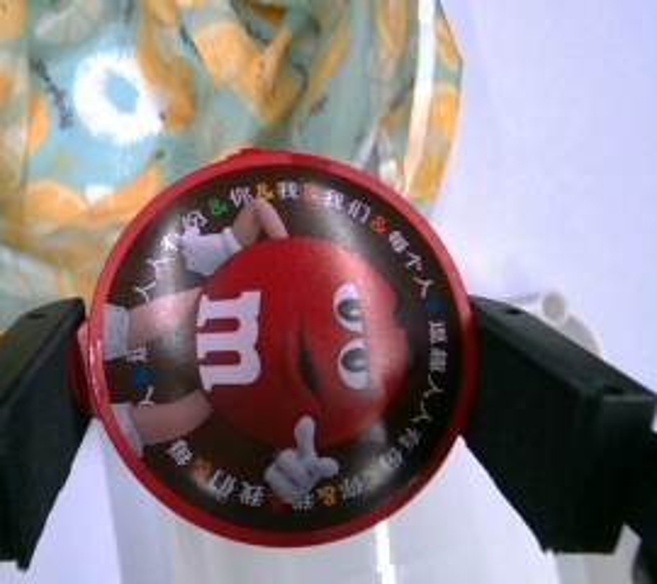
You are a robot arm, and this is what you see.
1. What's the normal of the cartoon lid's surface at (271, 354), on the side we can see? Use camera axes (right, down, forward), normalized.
x=0.22, y=0.01, z=-0.98
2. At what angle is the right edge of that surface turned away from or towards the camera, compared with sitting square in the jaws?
away by 1 deg
